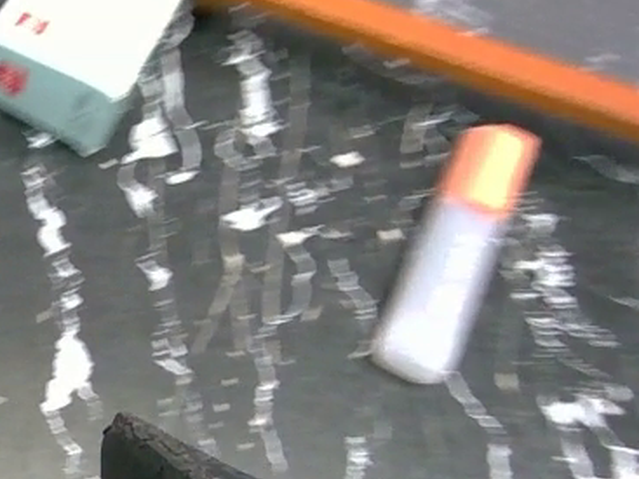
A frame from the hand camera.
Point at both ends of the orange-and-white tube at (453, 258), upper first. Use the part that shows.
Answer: (505, 125) and (406, 380)
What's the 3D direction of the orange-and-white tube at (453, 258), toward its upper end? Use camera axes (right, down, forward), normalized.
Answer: [0.29, -0.76, 0.58]
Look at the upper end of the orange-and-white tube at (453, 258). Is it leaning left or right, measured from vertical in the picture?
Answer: right
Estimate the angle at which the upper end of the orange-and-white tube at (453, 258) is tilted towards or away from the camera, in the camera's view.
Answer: away from the camera by 37 deg
